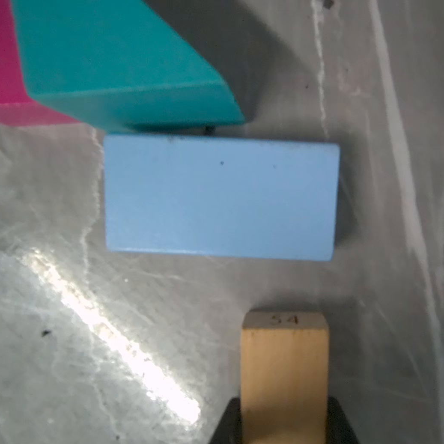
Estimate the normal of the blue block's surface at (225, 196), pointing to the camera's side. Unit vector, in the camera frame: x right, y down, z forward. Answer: x=-0.15, y=0.02, z=-0.99
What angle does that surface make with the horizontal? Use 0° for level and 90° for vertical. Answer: 0°.
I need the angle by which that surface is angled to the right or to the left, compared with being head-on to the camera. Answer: 8° to the left.
